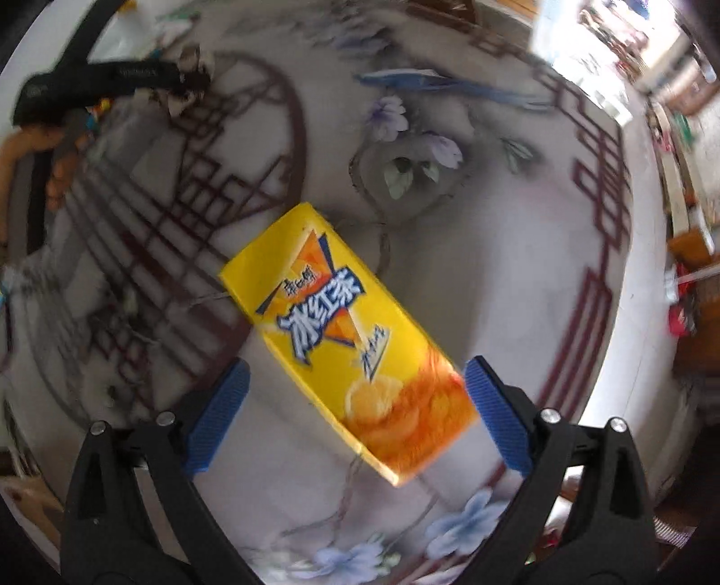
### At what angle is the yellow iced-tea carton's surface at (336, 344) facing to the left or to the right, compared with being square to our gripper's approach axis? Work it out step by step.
Normal (right, down, forward): [0.00, -0.13, -0.99]
Fingers: [-0.01, -0.29, 0.96]
Result: 0 degrees.

